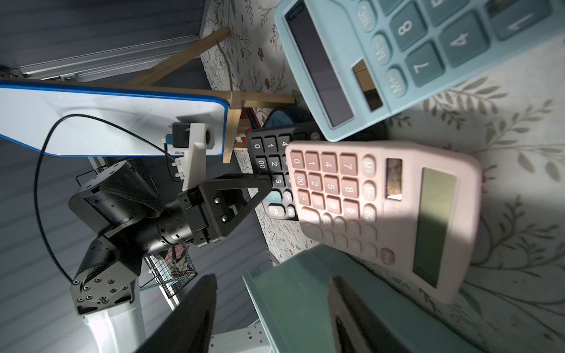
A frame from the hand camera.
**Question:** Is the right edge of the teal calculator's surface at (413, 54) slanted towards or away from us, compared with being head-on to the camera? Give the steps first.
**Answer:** Normal (right, down, forward): x=-0.77, y=0.44, z=-0.47
Result: Towards us.

